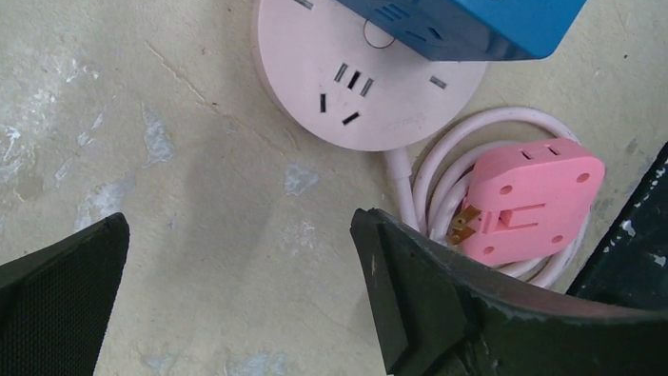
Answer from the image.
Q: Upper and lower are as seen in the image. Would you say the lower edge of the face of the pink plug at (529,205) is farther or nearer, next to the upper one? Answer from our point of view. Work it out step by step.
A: Normal (right, down, forward): x=0.19, y=0.62, z=-0.76
Result: Farther
